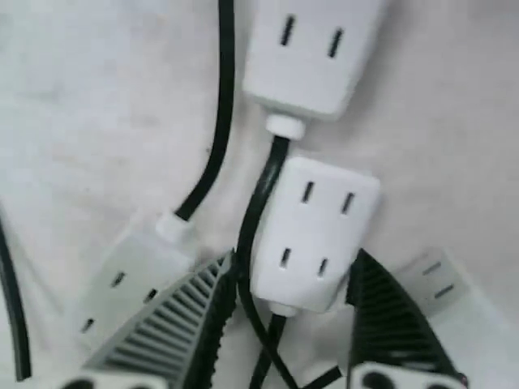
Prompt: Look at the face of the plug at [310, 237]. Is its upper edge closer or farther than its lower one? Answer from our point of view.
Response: Closer

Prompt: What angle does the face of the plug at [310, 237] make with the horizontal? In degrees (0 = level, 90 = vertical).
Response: 4 deg

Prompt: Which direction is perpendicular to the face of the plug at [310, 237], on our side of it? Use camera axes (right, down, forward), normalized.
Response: [-0.07, 0.30, -0.95]

